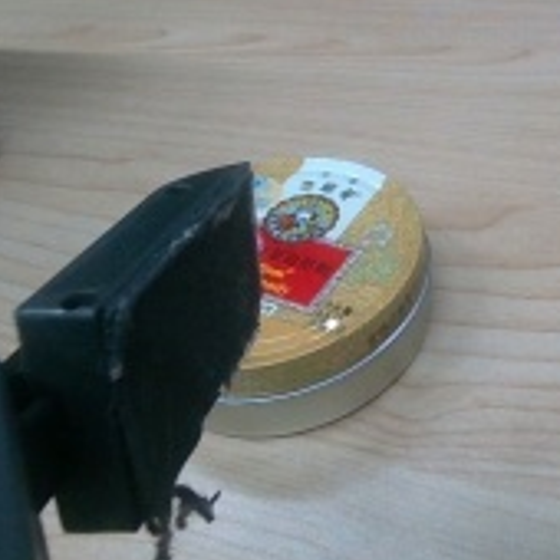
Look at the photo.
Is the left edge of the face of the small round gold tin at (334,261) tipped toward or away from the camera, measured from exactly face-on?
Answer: Away from the camera
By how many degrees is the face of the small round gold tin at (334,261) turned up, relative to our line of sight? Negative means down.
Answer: 47
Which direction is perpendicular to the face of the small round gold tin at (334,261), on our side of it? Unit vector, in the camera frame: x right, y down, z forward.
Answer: [-0.21, -0.71, -0.67]
